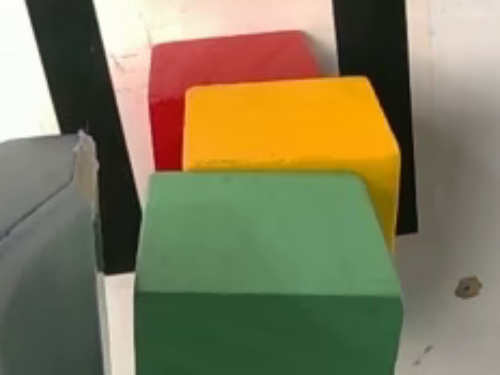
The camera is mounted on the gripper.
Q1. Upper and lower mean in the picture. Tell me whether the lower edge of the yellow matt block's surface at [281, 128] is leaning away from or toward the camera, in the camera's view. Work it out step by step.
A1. Normal (right, down, forward): x=-0.01, y=-0.86, z=-0.50
Result: Toward

